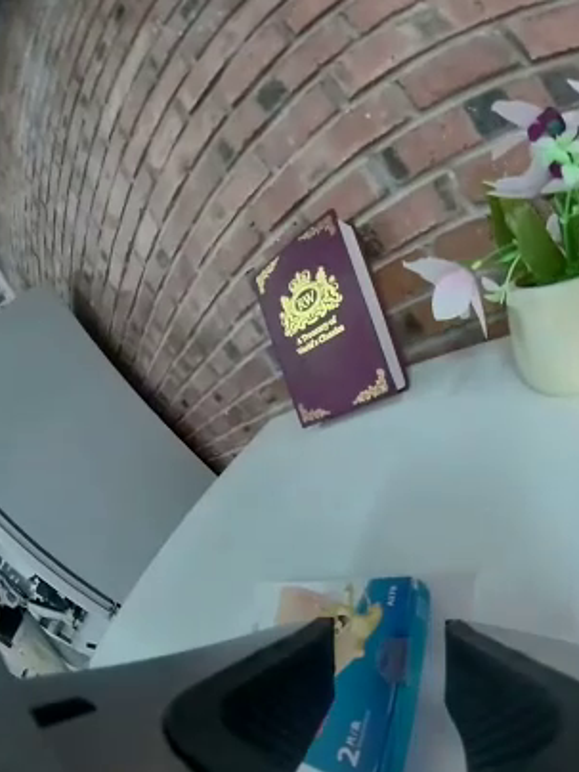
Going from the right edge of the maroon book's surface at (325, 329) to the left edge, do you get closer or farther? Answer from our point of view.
Farther
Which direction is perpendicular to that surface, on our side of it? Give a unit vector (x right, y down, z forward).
(-0.72, 0.15, -0.68)
